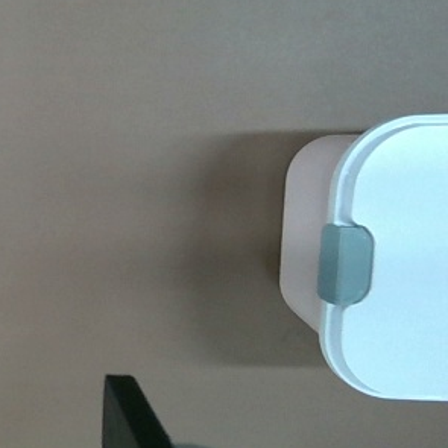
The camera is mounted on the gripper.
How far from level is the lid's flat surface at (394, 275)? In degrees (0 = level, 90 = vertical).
2 degrees
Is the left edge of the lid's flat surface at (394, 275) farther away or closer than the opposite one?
closer
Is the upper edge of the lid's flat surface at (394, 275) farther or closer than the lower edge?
closer
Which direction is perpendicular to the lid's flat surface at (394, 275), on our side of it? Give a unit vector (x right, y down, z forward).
[0.38, 0.20, -0.90]
